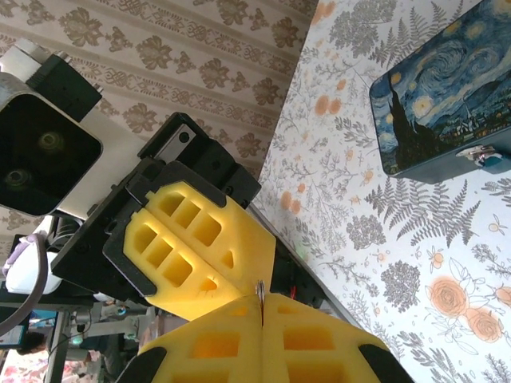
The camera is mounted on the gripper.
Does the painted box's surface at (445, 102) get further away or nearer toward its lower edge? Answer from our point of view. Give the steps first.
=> Normal (right, down, forward): x=-0.88, y=-0.13, z=-0.47
Result: nearer
